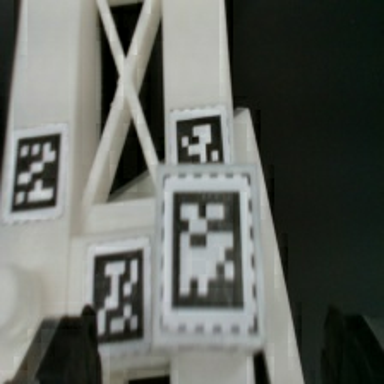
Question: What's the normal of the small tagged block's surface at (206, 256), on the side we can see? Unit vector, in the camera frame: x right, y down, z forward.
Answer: (-0.07, -0.32, -0.94)

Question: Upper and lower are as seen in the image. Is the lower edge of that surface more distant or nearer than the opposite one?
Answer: Nearer.

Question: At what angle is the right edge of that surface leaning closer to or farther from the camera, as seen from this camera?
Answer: 1 deg closer to the camera.

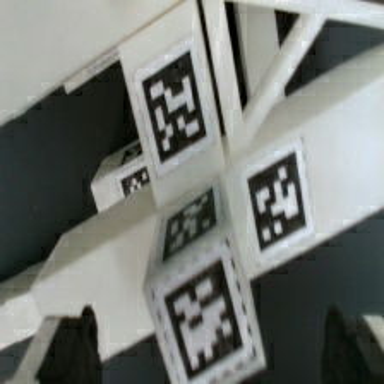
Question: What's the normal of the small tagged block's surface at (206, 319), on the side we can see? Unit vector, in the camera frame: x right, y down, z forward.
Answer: (-0.01, 0.29, -0.96)

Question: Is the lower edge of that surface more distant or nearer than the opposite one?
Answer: More distant.

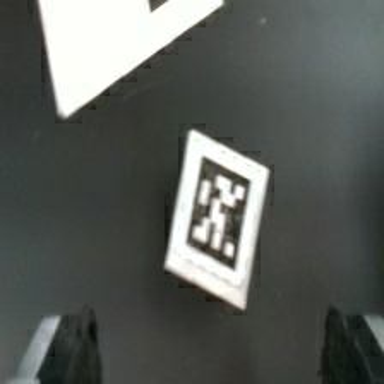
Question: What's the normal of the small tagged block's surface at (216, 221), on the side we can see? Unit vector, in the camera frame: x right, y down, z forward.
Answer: (-0.09, -0.04, -1.00)

